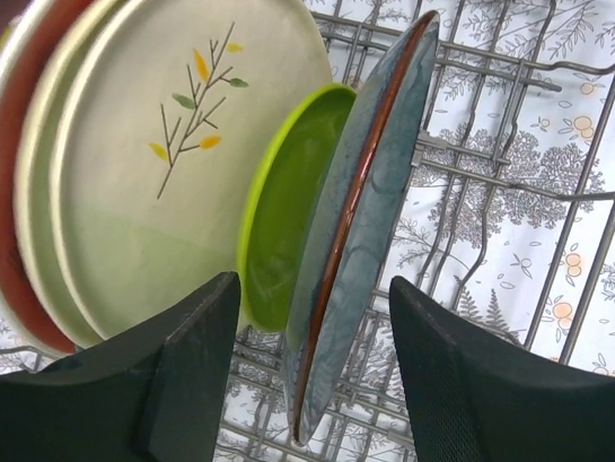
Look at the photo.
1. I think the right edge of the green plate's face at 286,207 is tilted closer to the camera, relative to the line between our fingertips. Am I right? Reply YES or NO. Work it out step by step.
Normal (right, down, forward): [0.86, 0.28, -0.44]
Line between the fingertips: [1.00, 0.00, -0.02]
Result: NO
